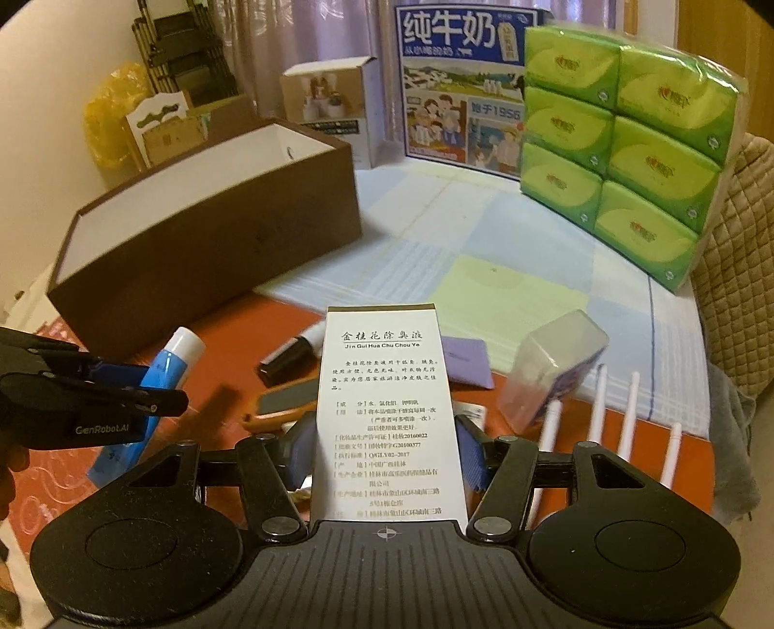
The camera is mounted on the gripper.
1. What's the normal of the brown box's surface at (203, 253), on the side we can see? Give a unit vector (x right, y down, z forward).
(0.57, 0.57, -0.60)
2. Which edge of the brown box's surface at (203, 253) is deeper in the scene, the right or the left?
right
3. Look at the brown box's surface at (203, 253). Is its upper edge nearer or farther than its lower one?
nearer
